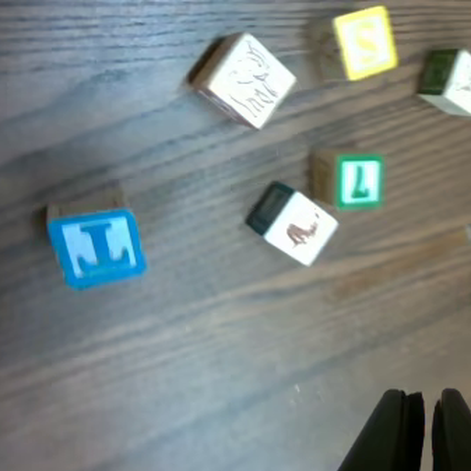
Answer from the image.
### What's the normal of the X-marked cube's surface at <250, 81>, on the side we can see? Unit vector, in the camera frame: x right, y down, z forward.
(0.26, 0.35, -0.90)

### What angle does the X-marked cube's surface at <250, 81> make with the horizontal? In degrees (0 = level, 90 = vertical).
5 degrees

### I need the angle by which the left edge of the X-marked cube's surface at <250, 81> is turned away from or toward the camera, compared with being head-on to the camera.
16 degrees toward

